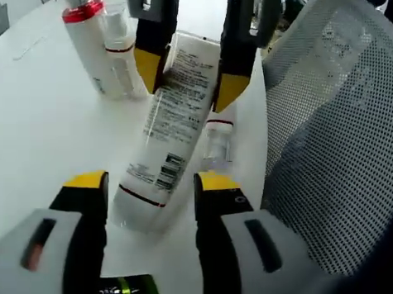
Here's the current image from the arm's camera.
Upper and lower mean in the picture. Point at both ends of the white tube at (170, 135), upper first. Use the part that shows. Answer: (204, 39) and (128, 227)
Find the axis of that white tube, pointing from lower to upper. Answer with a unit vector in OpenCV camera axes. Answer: [0.35, -0.94, 0.04]
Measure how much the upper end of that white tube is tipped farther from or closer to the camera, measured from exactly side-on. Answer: 4° farther
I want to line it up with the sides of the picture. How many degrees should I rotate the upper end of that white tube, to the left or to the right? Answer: turn it 22° left
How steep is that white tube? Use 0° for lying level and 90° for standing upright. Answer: 22°
